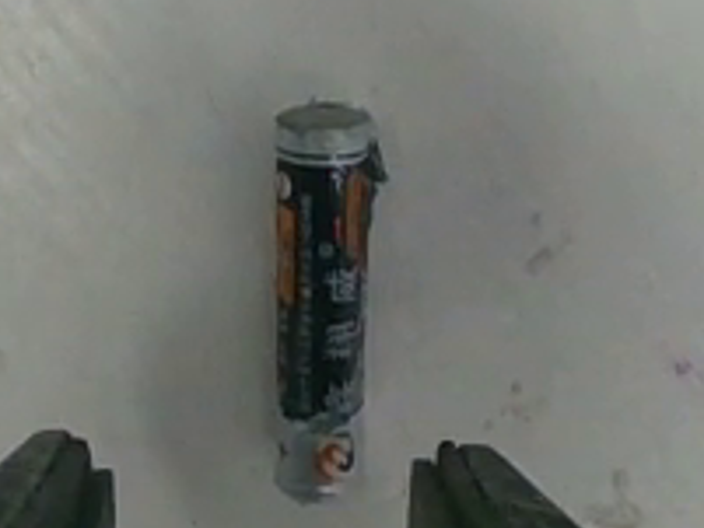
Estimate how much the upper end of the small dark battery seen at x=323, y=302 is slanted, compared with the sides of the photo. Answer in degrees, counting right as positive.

1

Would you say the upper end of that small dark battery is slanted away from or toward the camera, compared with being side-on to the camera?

toward

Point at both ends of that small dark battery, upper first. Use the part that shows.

x=328, y=103 and x=318, y=502

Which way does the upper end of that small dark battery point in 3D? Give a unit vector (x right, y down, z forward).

[0.03, -0.94, -0.35]

